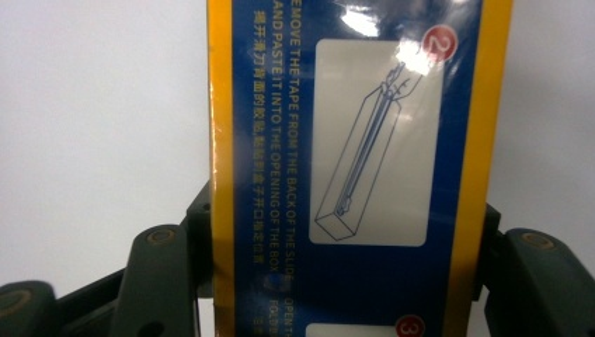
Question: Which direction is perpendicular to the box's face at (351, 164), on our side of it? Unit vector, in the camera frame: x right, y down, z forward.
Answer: [-0.04, 0.17, -0.98]

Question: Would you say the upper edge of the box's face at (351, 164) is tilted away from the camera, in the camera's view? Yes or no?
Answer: No.

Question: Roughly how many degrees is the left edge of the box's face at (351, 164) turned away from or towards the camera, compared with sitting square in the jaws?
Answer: 3 degrees away.

